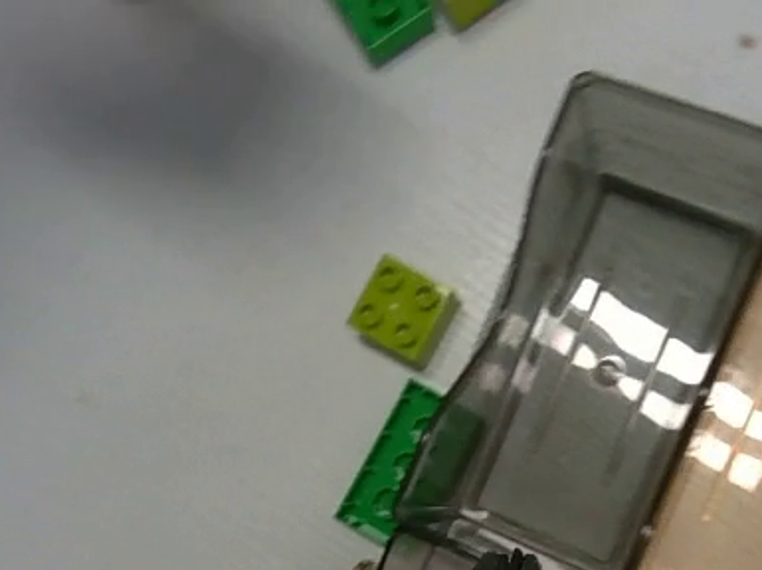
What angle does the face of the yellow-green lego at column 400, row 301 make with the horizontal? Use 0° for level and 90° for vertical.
3 degrees.
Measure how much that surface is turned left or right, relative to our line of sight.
Left by 12 degrees.
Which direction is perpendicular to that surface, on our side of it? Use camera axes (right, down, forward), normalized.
(-0.23, -0.21, -0.95)
